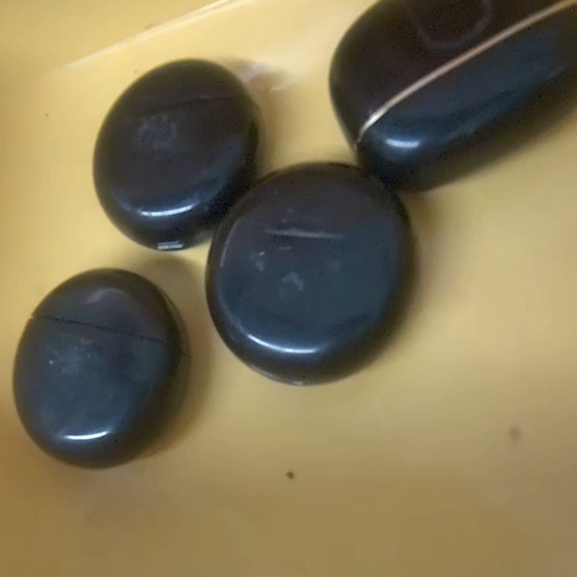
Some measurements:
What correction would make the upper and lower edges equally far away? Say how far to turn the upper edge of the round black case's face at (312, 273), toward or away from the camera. turn it 21° toward the camera
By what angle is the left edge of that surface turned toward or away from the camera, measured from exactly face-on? 6° away
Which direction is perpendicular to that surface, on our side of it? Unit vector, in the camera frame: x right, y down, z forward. (-0.14, -0.33, -0.93)
